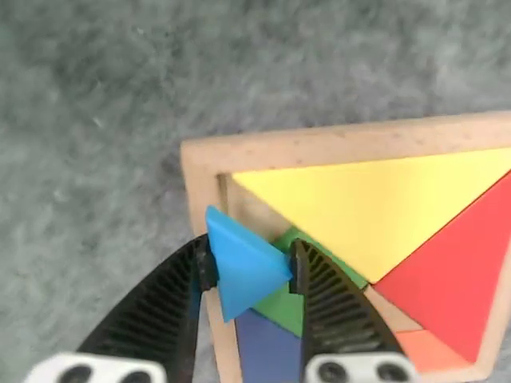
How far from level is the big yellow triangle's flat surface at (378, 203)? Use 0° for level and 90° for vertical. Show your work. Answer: Normal (right, down, forward): x=0.03, y=0.41, z=-0.91
Up: x=0.05, y=0.40, z=-0.91
Result: 1 degree
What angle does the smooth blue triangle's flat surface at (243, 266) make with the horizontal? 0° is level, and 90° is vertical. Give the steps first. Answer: Normal (right, down, forward): x=-0.07, y=0.41, z=-0.91
Up: x=0.05, y=0.40, z=-0.91
Result: 7 degrees
